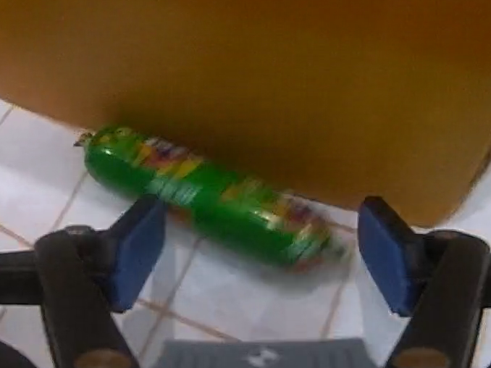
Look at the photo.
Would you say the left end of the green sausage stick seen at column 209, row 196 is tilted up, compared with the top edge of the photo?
Yes
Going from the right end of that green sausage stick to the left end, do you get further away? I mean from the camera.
Yes
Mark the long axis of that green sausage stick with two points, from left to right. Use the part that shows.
column 84, row 130 and column 337, row 257
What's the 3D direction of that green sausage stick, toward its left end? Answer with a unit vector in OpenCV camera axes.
(-0.87, -0.41, 0.26)
